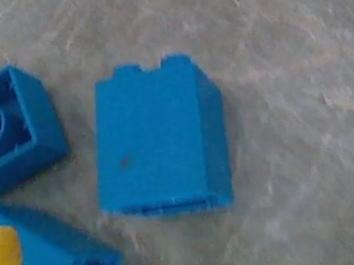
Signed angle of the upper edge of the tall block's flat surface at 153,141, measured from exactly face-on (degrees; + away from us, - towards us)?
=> 12
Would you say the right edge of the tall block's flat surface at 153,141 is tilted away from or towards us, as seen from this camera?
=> towards us
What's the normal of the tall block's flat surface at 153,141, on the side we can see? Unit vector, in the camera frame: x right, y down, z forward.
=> [-0.34, -0.21, -0.92]
